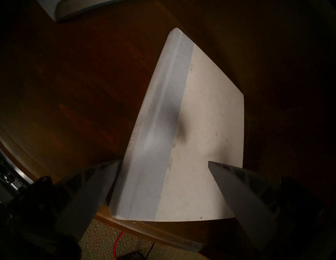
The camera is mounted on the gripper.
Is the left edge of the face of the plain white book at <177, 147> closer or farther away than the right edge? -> closer
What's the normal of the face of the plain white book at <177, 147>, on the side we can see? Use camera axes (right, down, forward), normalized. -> [0.55, -0.17, -0.82]
